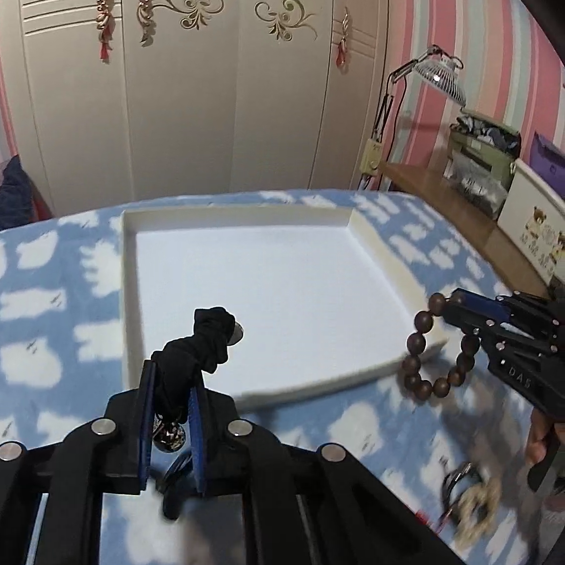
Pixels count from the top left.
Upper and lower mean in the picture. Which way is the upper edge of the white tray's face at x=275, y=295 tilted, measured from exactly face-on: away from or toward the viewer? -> Away from the viewer
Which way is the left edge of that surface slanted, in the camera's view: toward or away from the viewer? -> Toward the viewer
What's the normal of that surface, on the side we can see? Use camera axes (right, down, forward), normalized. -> [0.27, -0.69, -0.67]
